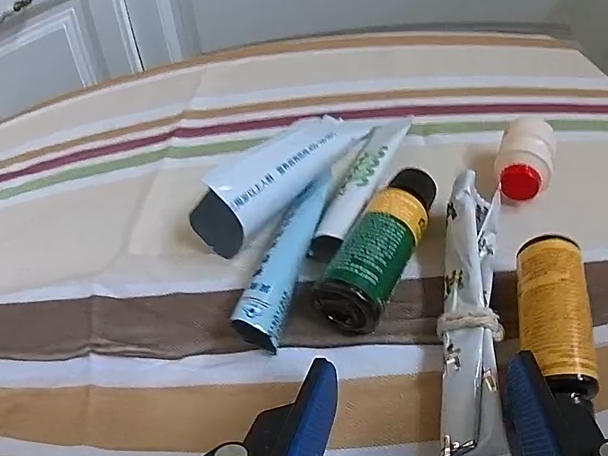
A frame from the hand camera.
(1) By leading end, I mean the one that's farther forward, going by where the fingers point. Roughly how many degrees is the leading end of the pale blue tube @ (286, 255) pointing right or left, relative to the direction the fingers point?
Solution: 6° right
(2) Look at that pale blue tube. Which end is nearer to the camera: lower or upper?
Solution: the lower end
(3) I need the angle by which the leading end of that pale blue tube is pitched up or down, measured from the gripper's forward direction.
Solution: 28° up
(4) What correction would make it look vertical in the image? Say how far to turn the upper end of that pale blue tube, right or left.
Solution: turn it 23° left
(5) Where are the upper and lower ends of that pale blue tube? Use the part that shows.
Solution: (326, 167) and (250, 344)
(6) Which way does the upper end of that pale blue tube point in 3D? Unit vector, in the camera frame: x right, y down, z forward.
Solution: (0.28, -0.63, 0.73)
